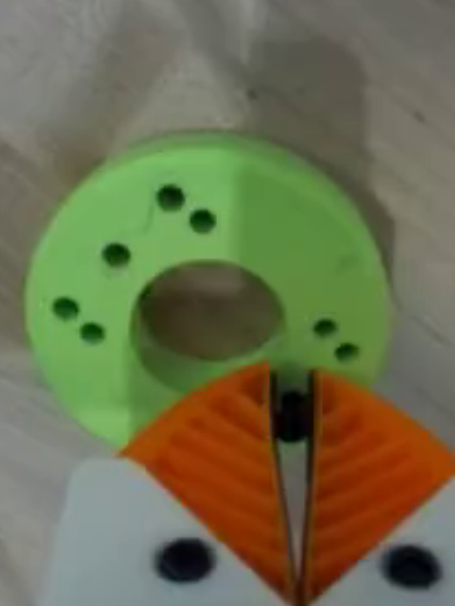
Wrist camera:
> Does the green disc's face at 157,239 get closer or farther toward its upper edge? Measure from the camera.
closer
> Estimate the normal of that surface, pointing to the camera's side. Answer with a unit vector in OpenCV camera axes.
[-0.04, 0.43, -0.90]
